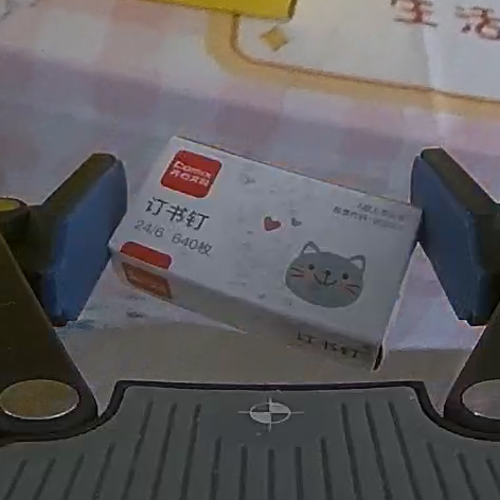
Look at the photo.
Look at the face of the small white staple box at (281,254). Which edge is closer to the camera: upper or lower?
the lower edge
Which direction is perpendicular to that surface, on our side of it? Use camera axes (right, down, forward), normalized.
x=-0.01, y=-0.45, z=-0.89
